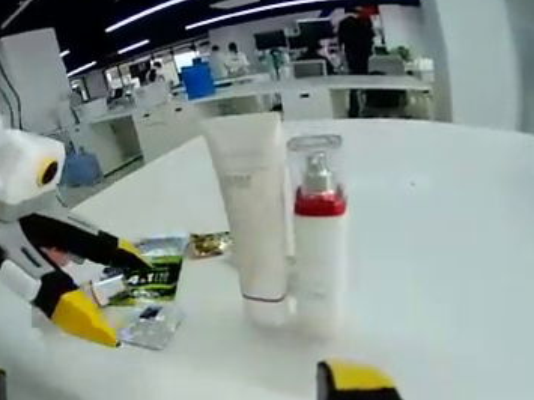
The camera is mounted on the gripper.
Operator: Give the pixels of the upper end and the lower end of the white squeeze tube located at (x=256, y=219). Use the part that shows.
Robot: (x=242, y=114) and (x=263, y=326)
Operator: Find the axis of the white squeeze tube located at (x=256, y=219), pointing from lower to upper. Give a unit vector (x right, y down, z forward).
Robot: (-0.09, -0.93, -0.37)
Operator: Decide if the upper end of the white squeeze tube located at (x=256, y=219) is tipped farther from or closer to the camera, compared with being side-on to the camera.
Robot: Closer
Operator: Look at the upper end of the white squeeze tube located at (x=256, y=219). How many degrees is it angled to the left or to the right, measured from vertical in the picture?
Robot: Left by 6°
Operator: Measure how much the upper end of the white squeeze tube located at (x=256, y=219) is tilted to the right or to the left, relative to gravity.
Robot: Right by 2°
